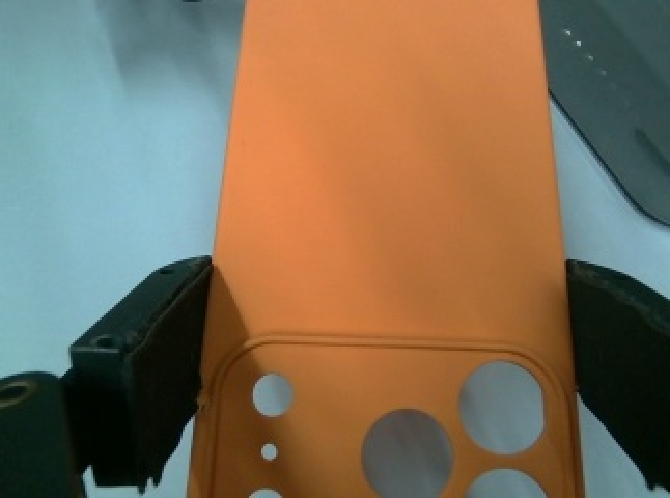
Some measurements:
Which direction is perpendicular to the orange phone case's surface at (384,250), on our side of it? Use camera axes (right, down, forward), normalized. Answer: [-0.01, -0.19, -0.98]
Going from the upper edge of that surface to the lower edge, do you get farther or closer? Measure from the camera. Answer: closer
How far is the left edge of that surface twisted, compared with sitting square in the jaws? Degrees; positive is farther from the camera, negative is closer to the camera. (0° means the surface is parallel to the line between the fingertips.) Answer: 1
